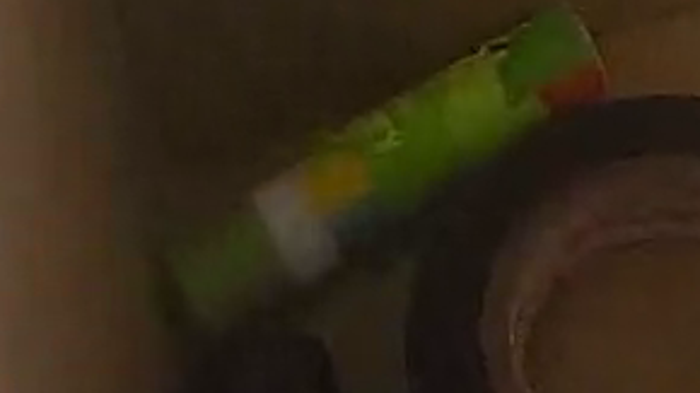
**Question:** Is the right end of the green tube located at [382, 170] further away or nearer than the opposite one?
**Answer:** Further away

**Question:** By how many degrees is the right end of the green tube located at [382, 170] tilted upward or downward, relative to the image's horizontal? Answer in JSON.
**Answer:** {"direction": "up", "degrees": 35}

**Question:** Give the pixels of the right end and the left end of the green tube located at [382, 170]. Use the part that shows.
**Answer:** [592, 31] and [181, 319]

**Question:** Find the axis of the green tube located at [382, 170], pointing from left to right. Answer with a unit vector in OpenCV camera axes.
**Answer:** x=0.84, y=-0.53, z=0.12

